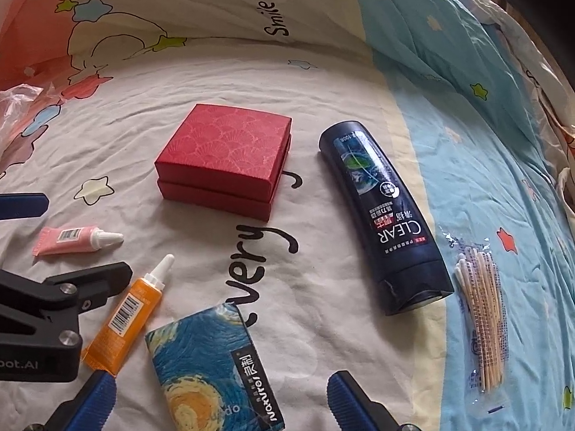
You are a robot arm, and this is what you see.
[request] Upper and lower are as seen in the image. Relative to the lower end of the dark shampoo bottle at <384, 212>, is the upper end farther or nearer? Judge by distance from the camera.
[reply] farther
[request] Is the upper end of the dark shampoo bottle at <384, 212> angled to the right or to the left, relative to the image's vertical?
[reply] left
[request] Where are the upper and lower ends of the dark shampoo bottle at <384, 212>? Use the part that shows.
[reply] <333, 125> and <420, 307>
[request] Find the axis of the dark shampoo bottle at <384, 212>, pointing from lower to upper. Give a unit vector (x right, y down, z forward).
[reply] (-0.25, -0.80, 0.54)
